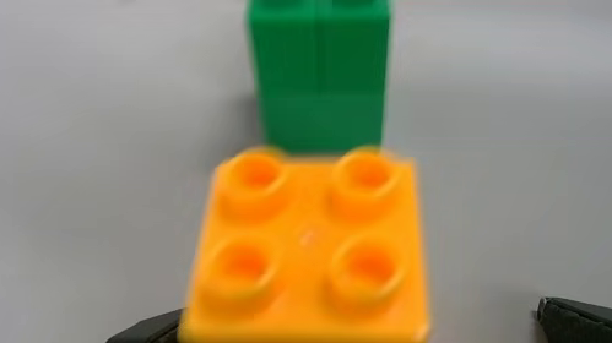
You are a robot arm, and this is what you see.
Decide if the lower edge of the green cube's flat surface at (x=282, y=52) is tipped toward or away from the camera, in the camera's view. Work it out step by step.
Normal (right, down, forward): (-0.05, 0.62, -0.78)
Result: away

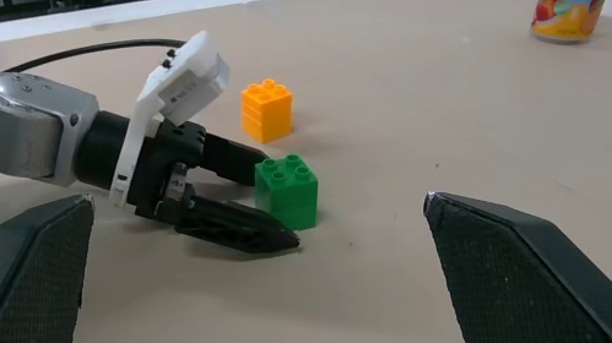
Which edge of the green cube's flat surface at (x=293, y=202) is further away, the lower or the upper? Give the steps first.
Normal (right, down, forward): (0.35, 0.53, -0.77)
Result: lower

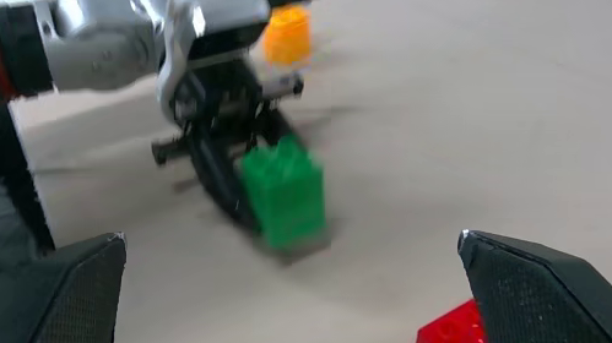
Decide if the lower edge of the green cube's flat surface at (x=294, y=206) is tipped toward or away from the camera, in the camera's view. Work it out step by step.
Normal (right, down, forward): (0.43, 0.49, -0.76)
Result: away

